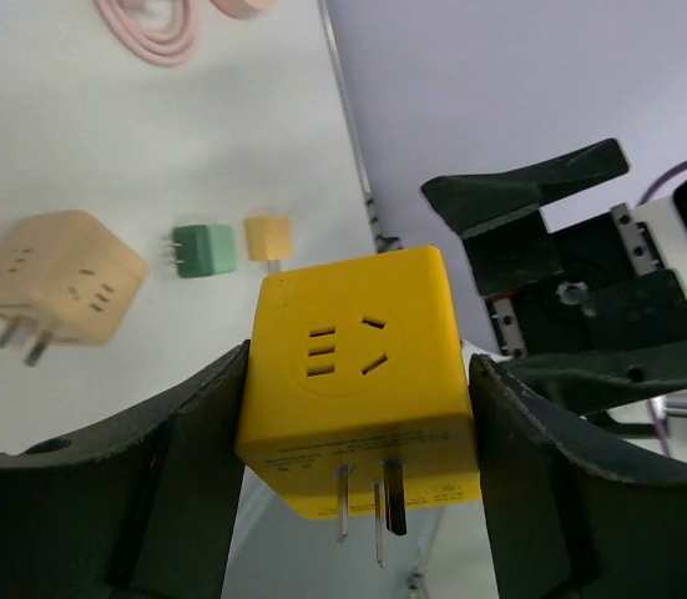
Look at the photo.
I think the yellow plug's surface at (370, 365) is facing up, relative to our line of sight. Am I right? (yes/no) yes
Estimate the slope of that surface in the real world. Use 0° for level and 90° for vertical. 80°
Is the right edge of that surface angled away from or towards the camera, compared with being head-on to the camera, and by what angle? 12° towards the camera
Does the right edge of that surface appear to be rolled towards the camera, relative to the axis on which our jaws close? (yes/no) yes
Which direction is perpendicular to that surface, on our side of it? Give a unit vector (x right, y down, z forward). (-0.22, -0.64, -0.74)
